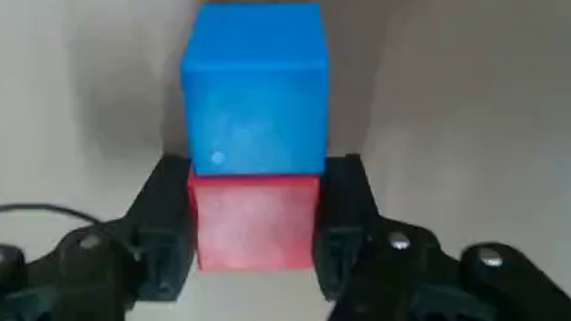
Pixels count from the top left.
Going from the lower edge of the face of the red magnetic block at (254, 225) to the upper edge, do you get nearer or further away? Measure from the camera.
nearer

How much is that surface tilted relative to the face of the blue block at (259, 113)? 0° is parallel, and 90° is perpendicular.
1 degree

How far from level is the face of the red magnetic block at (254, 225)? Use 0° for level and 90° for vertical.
3 degrees

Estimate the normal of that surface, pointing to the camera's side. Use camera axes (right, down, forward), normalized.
(0.02, 0.60, -0.80)

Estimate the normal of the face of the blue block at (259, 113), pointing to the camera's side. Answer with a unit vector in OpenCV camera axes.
(0.04, 0.59, -0.80)

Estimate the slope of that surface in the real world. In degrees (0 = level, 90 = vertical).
2 degrees

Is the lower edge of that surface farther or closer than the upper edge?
farther

